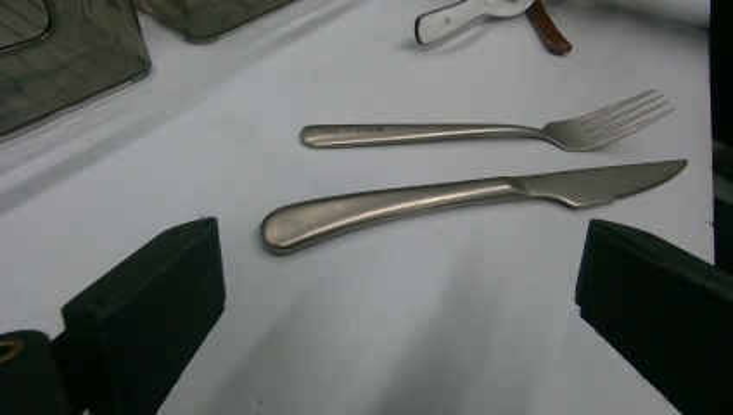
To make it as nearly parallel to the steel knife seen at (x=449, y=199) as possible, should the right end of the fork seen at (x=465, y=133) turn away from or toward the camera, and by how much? turn it away from the camera by 3 degrees
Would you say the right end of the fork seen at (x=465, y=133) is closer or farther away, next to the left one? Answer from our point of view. farther away
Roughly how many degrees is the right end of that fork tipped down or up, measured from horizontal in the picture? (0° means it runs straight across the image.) up by 1 degree
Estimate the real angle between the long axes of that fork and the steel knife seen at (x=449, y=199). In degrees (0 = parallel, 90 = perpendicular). 4 degrees
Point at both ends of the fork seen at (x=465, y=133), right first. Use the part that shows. (x=670, y=131) and (x=301, y=135)
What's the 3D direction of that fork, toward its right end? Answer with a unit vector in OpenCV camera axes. x=0.97, y=-0.06, z=0.24
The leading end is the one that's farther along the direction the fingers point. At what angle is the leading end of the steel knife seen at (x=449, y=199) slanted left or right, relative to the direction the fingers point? right by 72 degrees
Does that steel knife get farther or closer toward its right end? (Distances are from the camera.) farther
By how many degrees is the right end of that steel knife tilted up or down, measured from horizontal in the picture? up by 7 degrees
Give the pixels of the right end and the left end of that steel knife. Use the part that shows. (x=687, y=171) and (x=259, y=221)
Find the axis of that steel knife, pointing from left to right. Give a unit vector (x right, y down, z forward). x=0.95, y=-0.11, z=0.29
